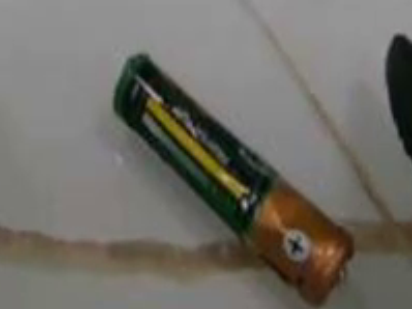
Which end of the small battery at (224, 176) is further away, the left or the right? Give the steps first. Ends: left (118, 79); right (339, 281)
Axis, right to left (right, down, forward): x=-0.81, y=-0.55, z=0.18
Result: The left end
